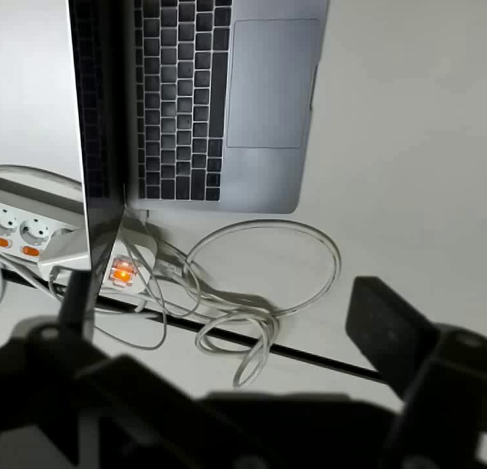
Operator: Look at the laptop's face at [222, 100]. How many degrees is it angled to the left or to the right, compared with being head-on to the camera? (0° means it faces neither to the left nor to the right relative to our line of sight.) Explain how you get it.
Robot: Normal (right, down, forward): x=0.08, y=0.47, z=-0.88
Result: Right by 3°.
